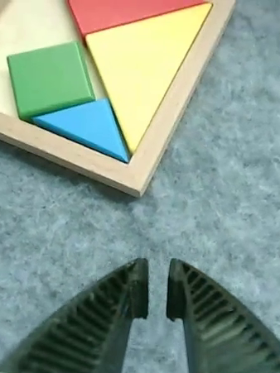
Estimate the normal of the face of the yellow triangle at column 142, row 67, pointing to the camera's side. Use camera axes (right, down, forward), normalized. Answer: [-0.03, -0.37, -0.93]
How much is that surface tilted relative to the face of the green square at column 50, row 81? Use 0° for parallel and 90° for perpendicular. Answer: 1 degree.
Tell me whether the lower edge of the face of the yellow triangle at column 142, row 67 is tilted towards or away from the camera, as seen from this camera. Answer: Towards the camera.
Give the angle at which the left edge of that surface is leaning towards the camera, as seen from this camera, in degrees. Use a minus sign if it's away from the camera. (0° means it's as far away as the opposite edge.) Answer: -1
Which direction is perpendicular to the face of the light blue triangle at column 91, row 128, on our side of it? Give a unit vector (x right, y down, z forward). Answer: [-0.04, -0.36, -0.93]
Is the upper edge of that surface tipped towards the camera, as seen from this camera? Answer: No.
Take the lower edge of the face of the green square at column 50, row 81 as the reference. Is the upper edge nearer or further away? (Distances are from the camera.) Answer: Further away.
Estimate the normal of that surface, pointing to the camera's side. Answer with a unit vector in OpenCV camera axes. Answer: [-0.05, -0.36, -0.93]
